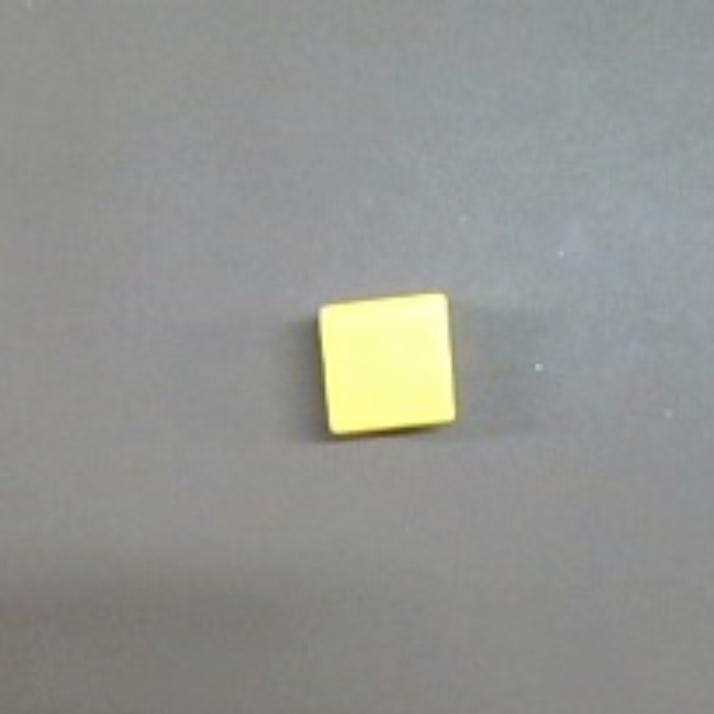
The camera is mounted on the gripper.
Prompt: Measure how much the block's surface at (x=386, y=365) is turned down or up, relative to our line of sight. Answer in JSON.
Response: {"direction": "up", "degrees": 3}

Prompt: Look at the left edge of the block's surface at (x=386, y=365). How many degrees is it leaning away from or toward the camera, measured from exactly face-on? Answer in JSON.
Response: {"direction": "away", "degrees": 2}

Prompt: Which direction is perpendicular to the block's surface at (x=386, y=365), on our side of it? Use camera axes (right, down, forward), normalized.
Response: (-0.05, -0.06, -1.00)

